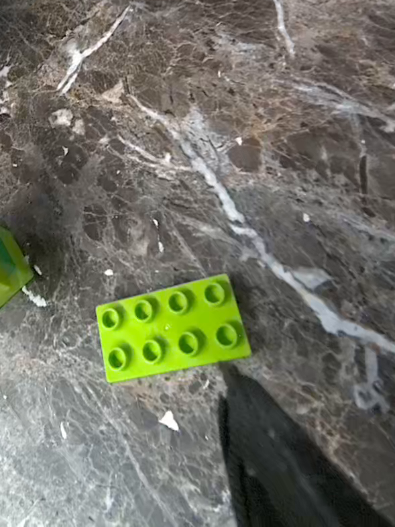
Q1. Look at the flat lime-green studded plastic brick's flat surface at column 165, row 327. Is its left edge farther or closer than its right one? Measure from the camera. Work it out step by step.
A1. Normal (right, down, forward): [-0.18, -0.21, -0.96]
Result: Farther.

